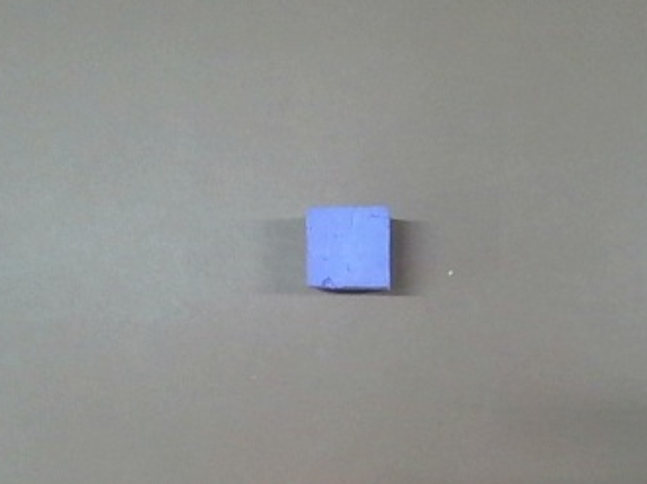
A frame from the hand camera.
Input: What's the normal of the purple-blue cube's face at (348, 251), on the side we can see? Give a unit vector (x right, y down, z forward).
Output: x=-0.12, y=-0.06, z=-0.99
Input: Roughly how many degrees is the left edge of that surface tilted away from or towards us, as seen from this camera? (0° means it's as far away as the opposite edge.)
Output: 5° away
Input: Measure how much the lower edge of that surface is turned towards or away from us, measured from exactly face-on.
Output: 3° towards
